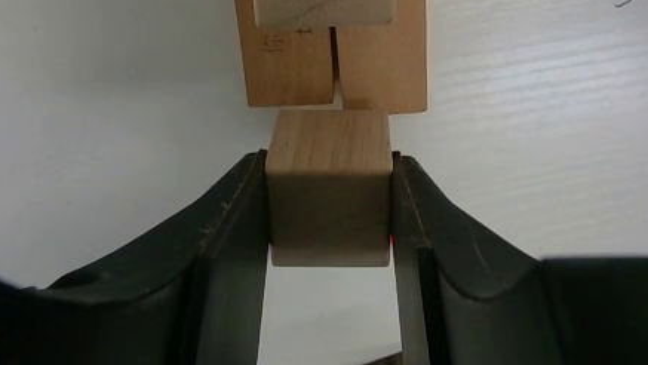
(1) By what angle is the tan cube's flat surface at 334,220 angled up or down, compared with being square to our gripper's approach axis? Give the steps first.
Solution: Normal (right, down, forward): x=-0.03, y=0.57, z=-0.82
Fingers: x=0.02, y=-0.85, z=0.52
Result: 24 degrees up
